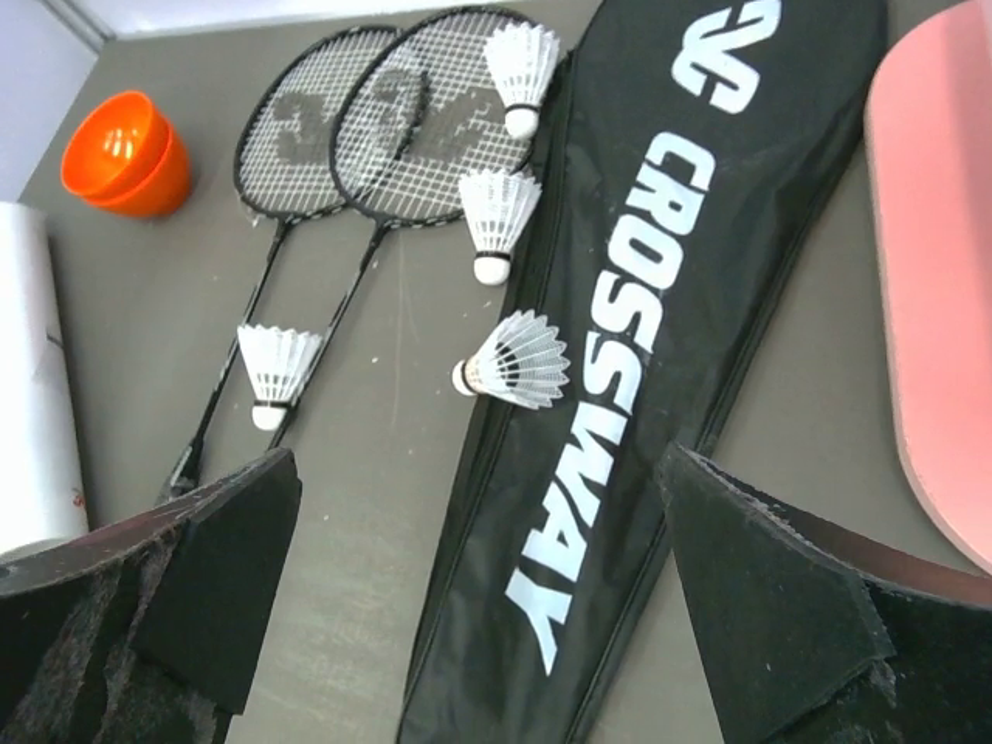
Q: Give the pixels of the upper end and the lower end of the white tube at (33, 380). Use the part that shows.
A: (16, 203) and (49, 553)
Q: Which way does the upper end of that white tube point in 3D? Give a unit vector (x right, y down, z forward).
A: [-0.43, -0.77, 0.47]
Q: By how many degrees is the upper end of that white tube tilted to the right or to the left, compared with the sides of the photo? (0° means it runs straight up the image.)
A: 5 degrees to the left
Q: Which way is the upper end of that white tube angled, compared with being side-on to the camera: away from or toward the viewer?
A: away from the viewer
